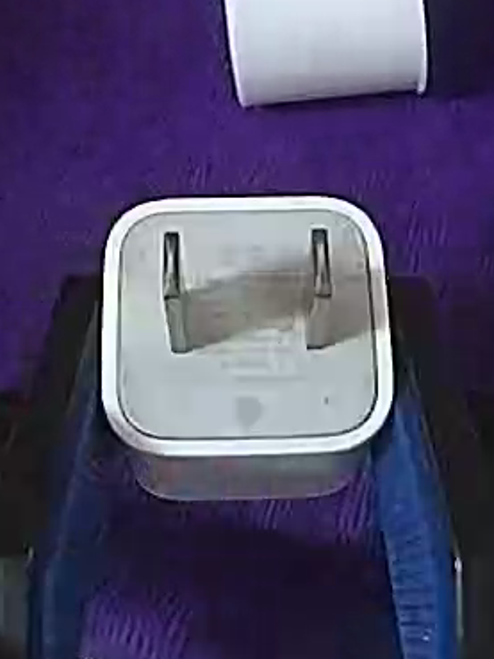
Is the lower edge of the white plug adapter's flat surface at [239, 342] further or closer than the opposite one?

closer

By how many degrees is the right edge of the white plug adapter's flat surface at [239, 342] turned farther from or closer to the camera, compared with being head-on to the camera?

3° closer to the camera

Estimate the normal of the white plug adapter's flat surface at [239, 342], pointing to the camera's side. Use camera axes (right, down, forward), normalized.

[-0.05, -0.32, -0.94]

